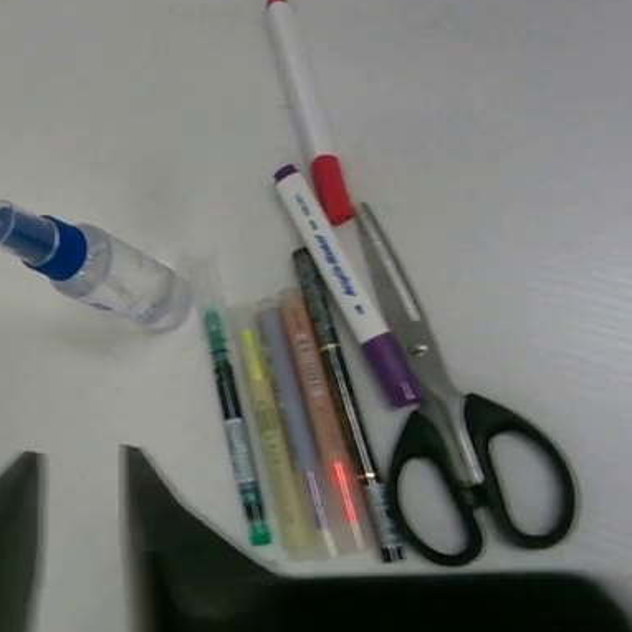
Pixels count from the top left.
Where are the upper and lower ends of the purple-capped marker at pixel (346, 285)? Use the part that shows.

(283, 167) and (409, 404)

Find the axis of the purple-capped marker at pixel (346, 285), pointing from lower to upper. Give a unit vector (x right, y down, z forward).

[-0.42, -0.86, 0.29]

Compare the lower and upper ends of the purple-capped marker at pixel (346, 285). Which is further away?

The upper end.

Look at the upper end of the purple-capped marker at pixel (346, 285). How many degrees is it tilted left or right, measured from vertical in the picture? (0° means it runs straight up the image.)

28 deg left.

